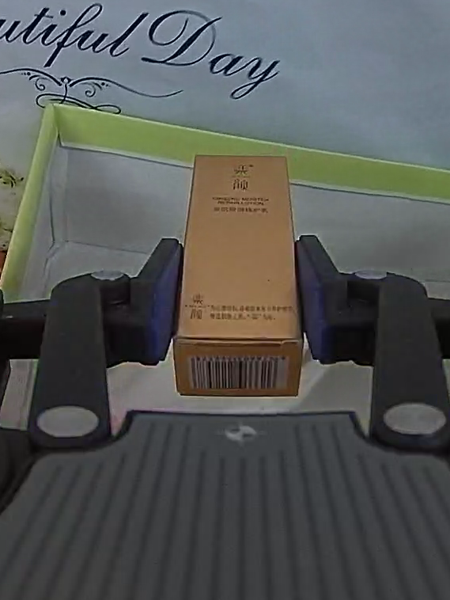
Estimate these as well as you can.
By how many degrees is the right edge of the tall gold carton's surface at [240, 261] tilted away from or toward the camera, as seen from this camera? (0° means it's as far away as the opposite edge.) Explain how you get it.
Normal (right, down, forward): (-0.03, -0.63, -0.78)
Result: toward the camera by 1 deg
